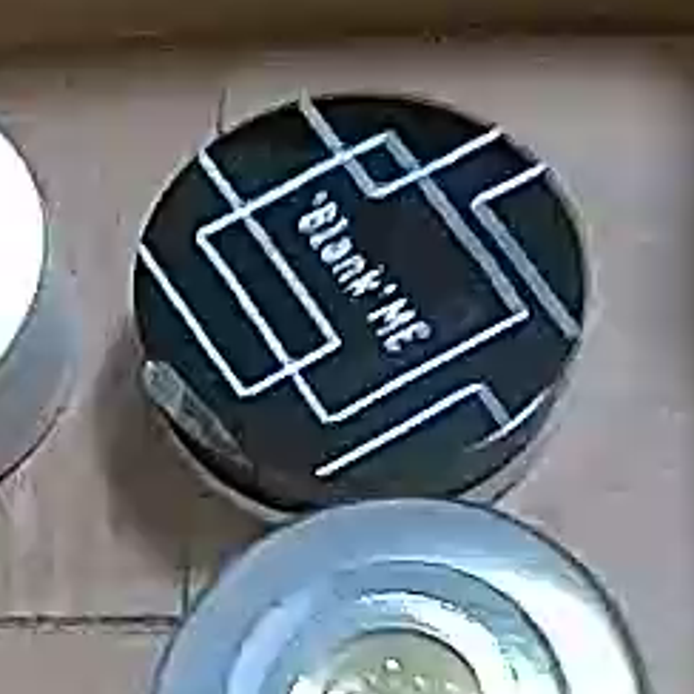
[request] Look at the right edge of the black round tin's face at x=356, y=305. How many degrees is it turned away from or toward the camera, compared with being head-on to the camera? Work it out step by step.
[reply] Normal (right, down, forward): [-0.06, -0.45, -0.89]
Result: 3° toward the camera
